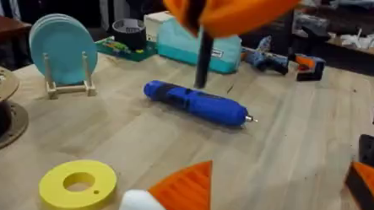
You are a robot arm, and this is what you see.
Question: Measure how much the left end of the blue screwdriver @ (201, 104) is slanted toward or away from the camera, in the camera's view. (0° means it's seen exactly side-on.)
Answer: 24 degrees away

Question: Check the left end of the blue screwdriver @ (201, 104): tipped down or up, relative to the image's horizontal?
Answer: up

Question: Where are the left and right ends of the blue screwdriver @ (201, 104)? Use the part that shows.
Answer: (144, 86) and (256, 121)

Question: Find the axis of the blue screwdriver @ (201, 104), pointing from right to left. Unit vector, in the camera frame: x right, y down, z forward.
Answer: x=-0.86, y=-0.27, z=0.43

